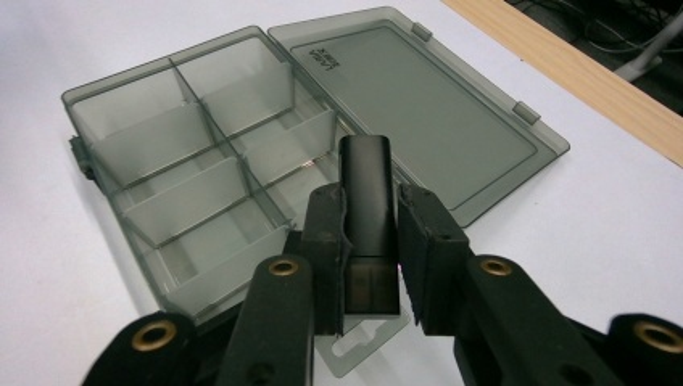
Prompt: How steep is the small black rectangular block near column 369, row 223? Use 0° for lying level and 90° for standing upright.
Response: 10°.

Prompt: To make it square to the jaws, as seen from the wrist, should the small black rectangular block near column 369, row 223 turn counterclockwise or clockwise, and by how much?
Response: Turn it clockwise by 4°.

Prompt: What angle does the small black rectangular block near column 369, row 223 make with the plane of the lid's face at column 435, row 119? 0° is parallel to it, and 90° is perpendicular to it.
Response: 10°.

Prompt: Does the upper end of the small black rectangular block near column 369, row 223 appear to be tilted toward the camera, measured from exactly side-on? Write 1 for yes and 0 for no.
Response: 0

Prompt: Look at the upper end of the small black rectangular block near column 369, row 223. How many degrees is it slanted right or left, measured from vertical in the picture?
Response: Left by 5°.

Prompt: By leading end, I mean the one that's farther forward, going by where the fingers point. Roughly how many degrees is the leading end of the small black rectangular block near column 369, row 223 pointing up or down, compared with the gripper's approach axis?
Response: Up by 51°.

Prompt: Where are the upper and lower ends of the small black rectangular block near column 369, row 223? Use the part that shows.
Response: column 362, row 134 and column 376, row 315

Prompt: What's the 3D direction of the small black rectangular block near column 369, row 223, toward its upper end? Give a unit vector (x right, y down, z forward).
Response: x=-0.05, y=-0.94, z=0.35

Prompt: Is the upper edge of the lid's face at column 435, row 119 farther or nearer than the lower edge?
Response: Farther.

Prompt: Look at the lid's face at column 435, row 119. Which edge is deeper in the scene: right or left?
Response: Right.

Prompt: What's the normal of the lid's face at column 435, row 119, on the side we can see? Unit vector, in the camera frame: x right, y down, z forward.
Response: x=0.08, y=-0.51, z=-0.86

